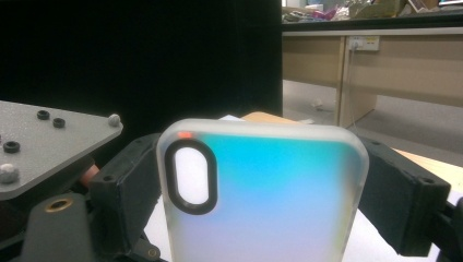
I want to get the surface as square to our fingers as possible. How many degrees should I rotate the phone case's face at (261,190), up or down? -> Turn it up by 3 degrees.
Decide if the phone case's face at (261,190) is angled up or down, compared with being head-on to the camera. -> Down.
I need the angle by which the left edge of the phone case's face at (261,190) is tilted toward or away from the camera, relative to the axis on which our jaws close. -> Away by 4 degrees.
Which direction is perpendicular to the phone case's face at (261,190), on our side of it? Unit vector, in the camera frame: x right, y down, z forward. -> x=-0.06, y=0.35, z=-0.93
